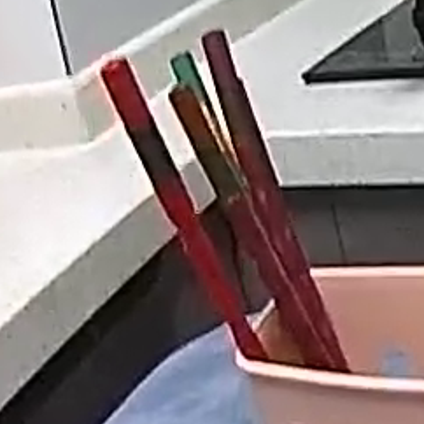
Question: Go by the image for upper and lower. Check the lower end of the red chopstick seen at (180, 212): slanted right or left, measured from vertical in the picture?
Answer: Right.

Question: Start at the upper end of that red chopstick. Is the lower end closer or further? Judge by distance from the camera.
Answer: Further.

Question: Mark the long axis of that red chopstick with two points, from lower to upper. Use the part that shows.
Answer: (259, 364) and (109, 57)

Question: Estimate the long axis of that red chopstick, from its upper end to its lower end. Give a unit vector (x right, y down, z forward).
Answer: [0.42, 0.83, 0.38]

